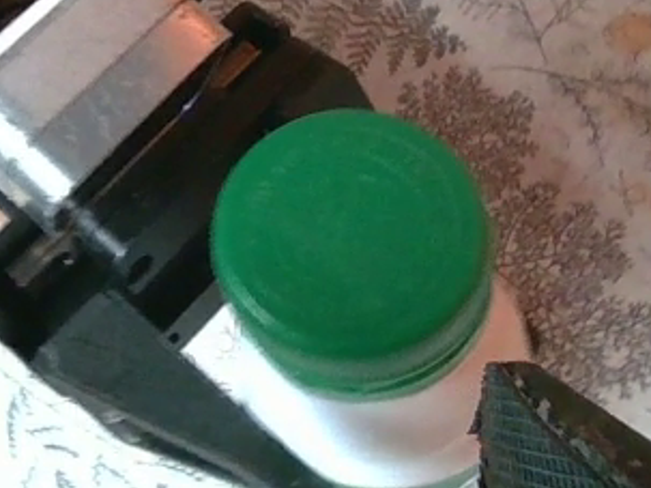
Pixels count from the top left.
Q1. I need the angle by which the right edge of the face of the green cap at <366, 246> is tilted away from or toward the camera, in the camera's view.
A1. 3° toward

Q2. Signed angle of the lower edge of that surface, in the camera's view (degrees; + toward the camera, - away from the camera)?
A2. 18

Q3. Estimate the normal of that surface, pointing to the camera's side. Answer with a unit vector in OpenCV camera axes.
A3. [-0.09, -0.31, -0.95]

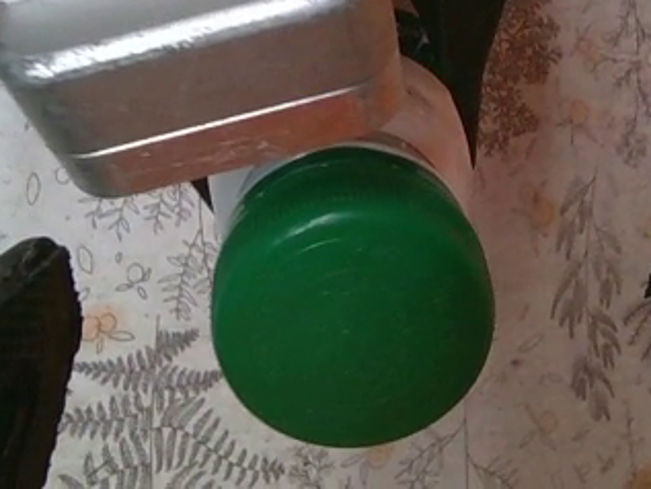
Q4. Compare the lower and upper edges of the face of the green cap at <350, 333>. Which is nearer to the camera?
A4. upper

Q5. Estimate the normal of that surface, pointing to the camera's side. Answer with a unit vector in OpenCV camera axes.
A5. [0.01, 0.55, -0.84]

